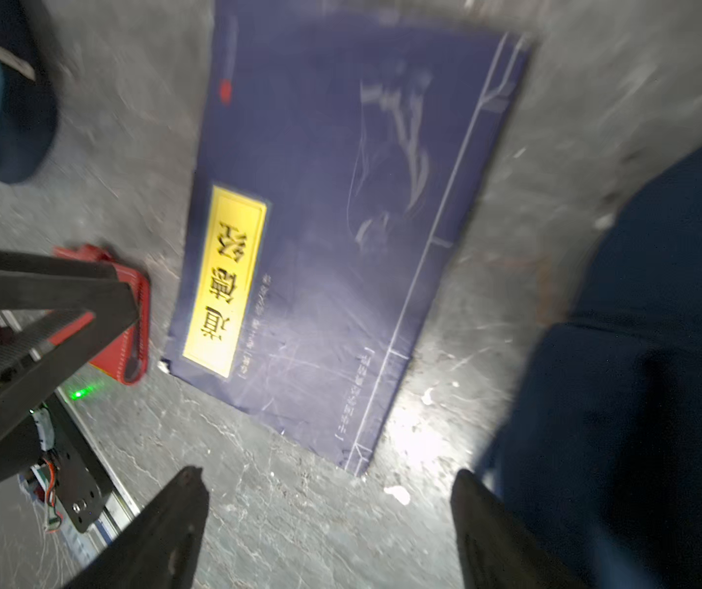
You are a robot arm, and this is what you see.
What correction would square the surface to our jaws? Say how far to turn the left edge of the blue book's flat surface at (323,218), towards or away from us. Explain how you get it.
Normal (right, down, forward): x=-0.25, y=0.20, z=-0.95
Line between the fingertips: x=1.00, y=0.00, z=0.08
Result: turn it towards us by 19°
